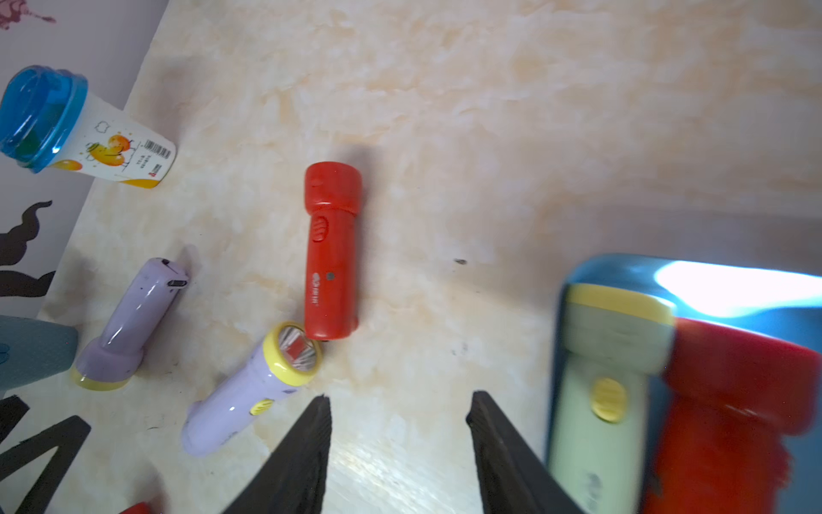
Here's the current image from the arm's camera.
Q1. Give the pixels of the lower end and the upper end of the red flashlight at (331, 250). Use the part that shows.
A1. (329, 339) and (333, 162)

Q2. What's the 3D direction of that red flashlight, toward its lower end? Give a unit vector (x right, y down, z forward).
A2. [0.02, 0.99, -0.12]

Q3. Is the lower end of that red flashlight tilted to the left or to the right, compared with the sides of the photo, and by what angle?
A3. To the left by 1°.

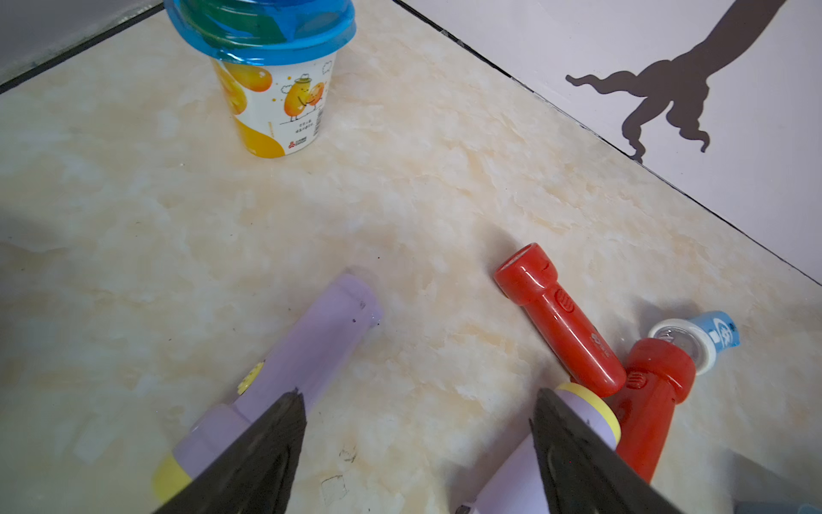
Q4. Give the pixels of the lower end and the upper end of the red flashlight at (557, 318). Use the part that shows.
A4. (612, 394) and (511, 256)

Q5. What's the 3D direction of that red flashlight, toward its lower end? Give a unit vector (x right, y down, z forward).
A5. [0.59, 0.80, -0.07]

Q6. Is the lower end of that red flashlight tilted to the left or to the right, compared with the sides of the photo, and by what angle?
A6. To the right by 36°.

